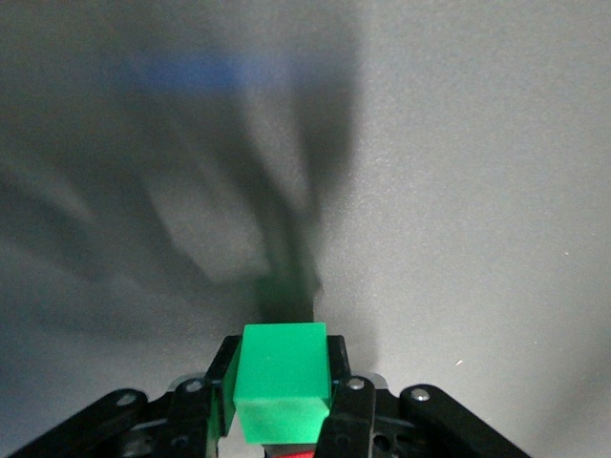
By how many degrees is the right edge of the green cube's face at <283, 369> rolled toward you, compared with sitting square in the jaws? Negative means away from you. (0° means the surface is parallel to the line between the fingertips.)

3

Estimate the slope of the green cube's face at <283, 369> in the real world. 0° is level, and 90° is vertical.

90°.

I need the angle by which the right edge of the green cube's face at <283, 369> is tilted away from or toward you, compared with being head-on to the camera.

Toward by 8°.

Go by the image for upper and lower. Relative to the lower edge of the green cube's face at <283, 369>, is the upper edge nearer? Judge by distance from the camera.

No.

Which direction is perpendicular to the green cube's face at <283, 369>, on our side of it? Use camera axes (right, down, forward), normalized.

[-0.07, -0.76, -0.64]

